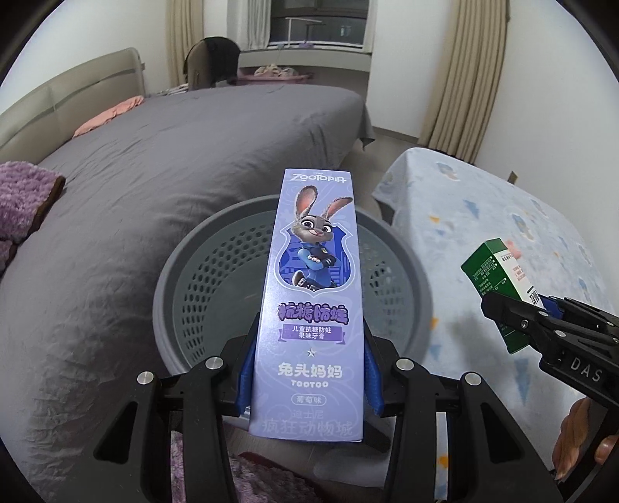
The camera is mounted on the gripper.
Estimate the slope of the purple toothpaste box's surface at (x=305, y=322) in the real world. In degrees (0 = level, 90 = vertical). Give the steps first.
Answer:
Normal (right, down, forward): x=0.02, y=-0.57, z=-0.82
Up: x=0.09, y=-0.67, z=-0.74
Result: 9 deg
